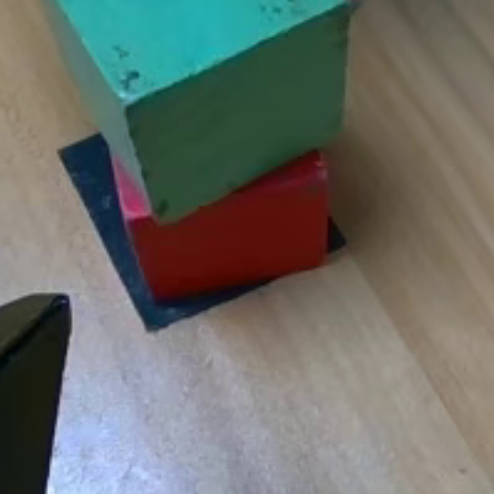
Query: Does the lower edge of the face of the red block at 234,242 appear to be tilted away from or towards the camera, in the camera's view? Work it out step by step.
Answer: Normal (right, down, forward): (0.26, 0.84, -0.47)
Result: away
